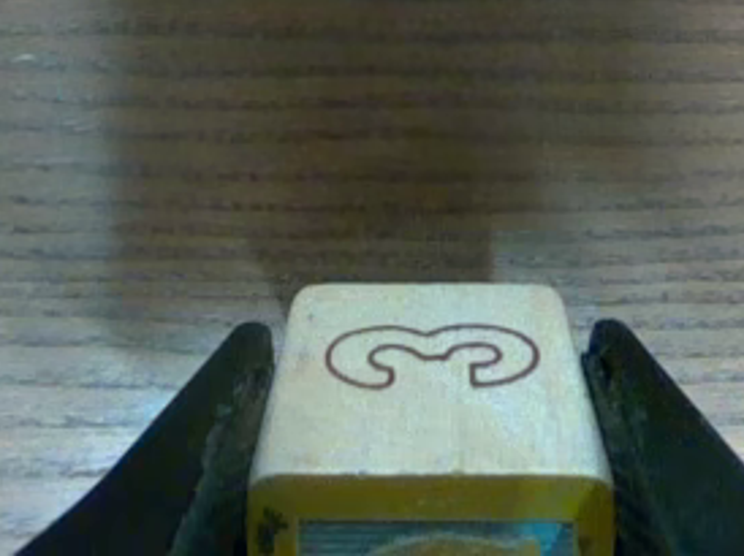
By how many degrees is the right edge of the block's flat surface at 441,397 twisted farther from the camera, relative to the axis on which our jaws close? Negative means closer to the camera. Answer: 1
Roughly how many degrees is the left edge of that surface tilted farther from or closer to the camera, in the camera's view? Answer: 4 deg closer
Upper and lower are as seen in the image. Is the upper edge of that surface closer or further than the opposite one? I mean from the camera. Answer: further
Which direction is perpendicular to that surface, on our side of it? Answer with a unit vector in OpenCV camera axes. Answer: [0.01, -0.86, -0.51]
